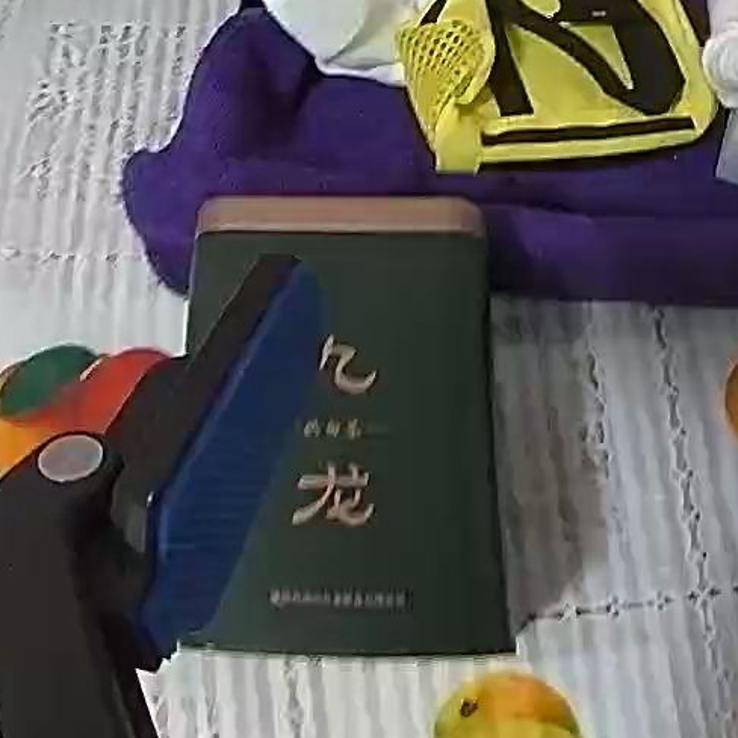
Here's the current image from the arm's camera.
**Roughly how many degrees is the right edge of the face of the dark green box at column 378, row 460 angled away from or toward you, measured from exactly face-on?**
3 degrees toward

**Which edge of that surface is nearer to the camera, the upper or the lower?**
lower

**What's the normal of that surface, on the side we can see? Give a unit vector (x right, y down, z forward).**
(-0.05, -0.28, -0.96)

